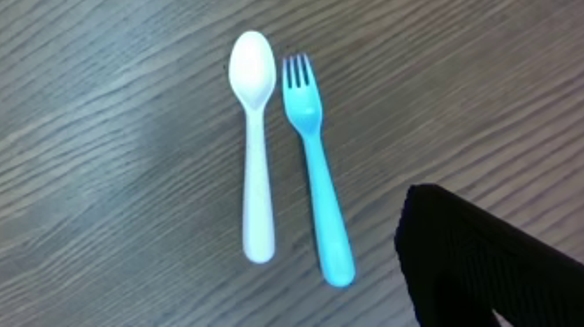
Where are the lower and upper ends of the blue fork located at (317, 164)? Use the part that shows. (342, 286) and (293, 55)
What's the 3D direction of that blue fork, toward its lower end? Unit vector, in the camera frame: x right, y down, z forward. [0.17, 0.98, 0.11]
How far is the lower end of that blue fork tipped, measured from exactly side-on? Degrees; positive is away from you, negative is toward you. 7
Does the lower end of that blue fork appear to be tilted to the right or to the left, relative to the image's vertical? Right
